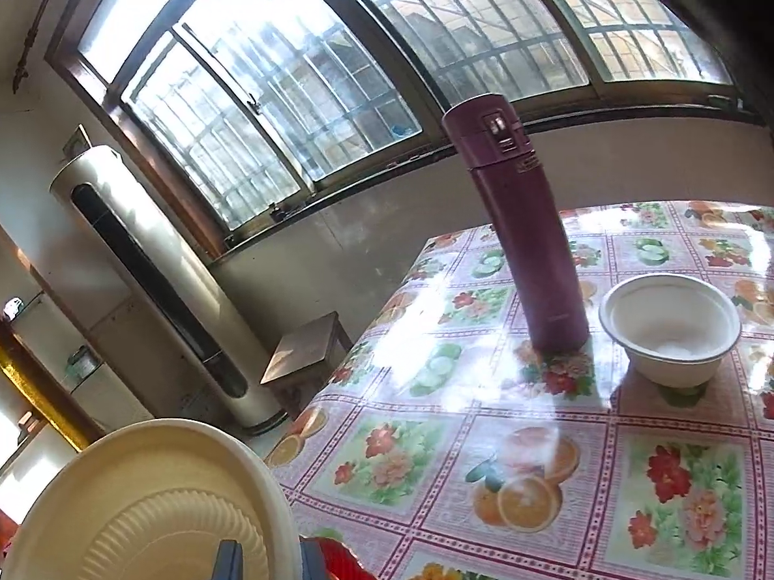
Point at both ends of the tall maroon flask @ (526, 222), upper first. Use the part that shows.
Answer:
(462, 101) and (567, 351)
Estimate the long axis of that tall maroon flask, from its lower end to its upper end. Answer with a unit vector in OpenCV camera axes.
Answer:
(-0.47, -0.82, -0.34)
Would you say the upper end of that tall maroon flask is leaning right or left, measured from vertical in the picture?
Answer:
Left.
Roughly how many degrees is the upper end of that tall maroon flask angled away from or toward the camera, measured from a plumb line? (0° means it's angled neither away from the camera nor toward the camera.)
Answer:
1 degree toward the camera.
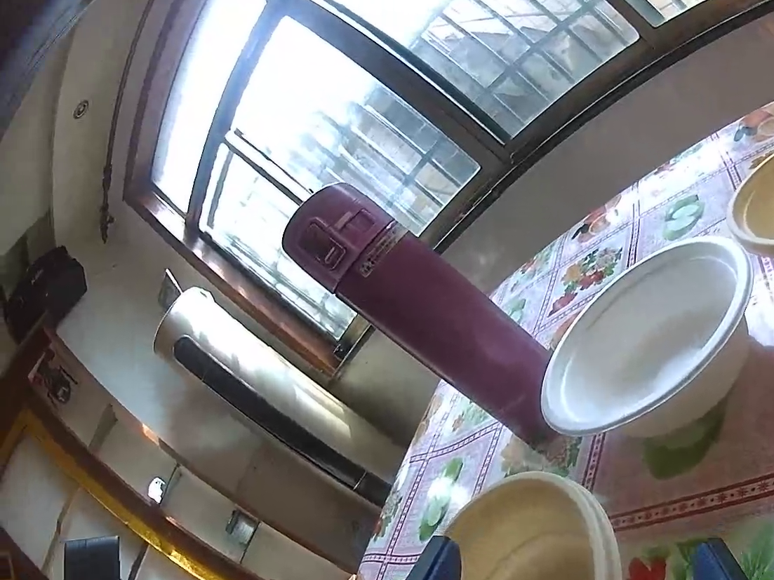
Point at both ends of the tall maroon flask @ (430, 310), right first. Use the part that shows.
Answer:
(559, 422) and (305, 200)
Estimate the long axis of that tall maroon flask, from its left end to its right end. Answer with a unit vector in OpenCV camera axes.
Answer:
(0.76, 0.65, 0.01)
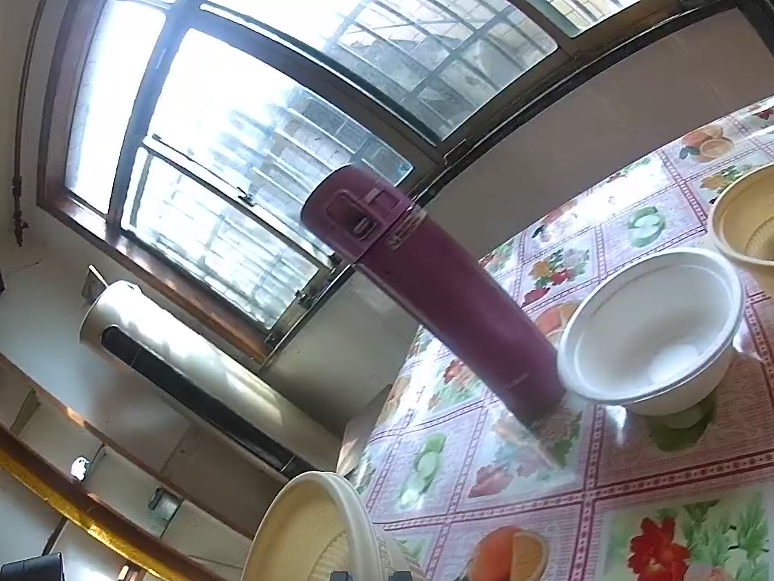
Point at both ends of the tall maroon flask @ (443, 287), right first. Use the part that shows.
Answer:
(551, 408) and (323, 180)
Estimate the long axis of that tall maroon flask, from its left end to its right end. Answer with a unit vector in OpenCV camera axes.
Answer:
(0.72, 0.67, 0.18)
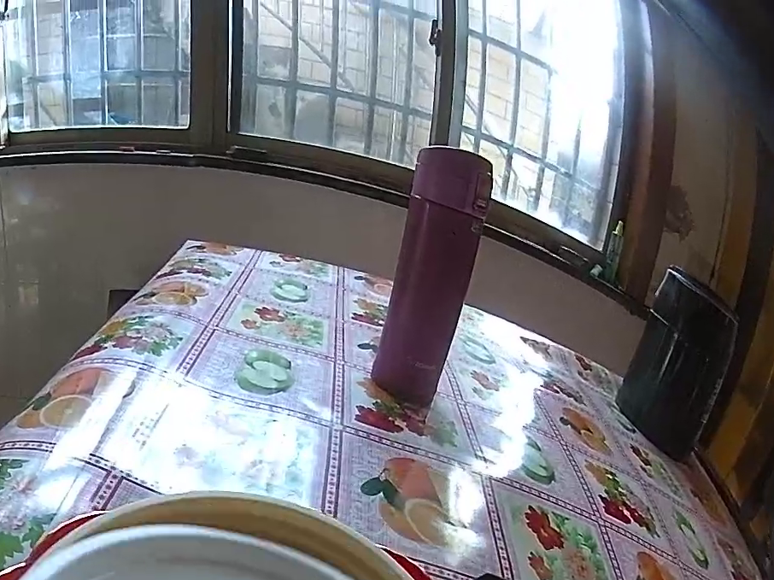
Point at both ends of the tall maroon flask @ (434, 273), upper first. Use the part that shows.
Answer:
(456, 146) and (401, 400)
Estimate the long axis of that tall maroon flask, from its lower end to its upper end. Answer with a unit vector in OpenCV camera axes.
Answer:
(0.25, -0.94, -0.24)
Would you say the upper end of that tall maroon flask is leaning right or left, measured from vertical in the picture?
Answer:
Right.
